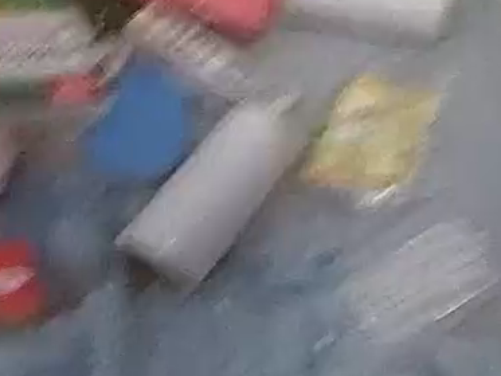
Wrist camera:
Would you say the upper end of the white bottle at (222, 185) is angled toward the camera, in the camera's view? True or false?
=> false
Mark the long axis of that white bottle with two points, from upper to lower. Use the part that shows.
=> (297, 94) and (143, 271)
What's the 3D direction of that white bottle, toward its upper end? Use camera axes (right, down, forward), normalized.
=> [0.56, -0.73, 0.39]
